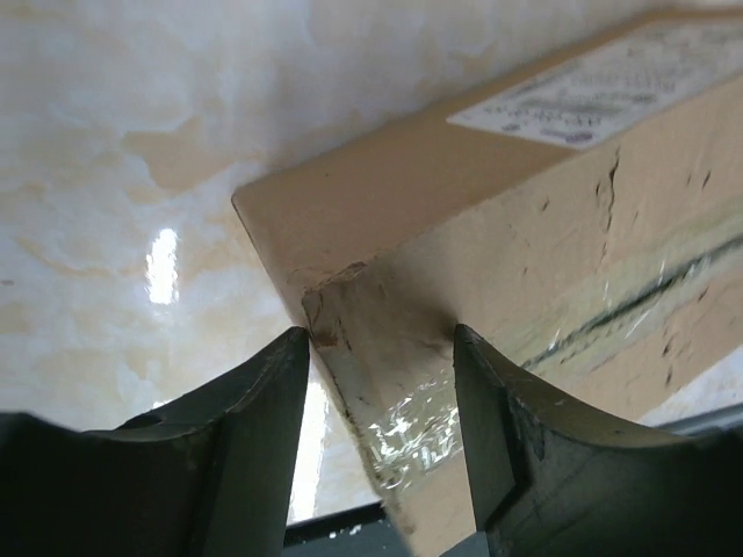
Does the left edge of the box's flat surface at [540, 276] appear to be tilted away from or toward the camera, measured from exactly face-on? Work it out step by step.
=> Normal (right, down, forward): [0.41, 0.38, -0.83]
Result: toward the camera
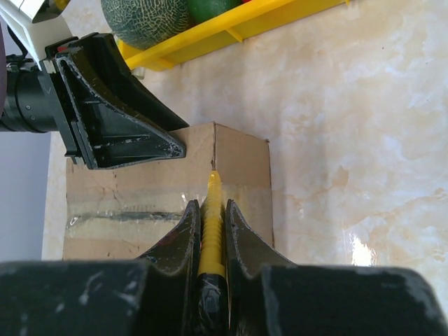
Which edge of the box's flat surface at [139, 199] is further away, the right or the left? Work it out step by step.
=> Normal (right, down, forward): [-0.57, -0.03, -0.82]
Result: the left edge
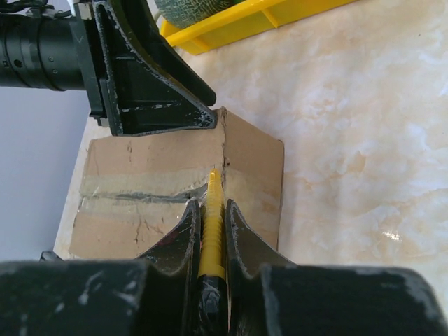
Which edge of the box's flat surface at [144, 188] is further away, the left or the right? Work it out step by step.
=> Normal (right, down, forward): [-0.63, -0.19, -0.75]
Result: the left edge
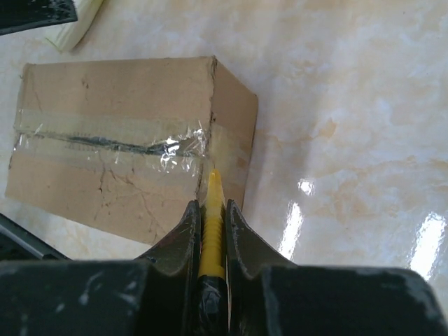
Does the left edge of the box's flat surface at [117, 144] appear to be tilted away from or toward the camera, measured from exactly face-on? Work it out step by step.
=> Normal (right, down, forward): [-0.41, -0.06, -0.91]
Result: away from the camera
